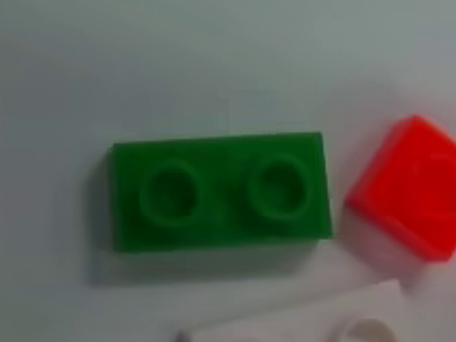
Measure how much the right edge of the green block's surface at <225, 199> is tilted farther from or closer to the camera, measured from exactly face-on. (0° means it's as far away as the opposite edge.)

Farther from the camera by 8°

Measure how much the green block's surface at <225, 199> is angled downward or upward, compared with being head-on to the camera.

Upward by 5°

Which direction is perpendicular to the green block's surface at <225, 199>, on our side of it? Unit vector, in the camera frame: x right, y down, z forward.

[0.14, -0.11, -0.98]

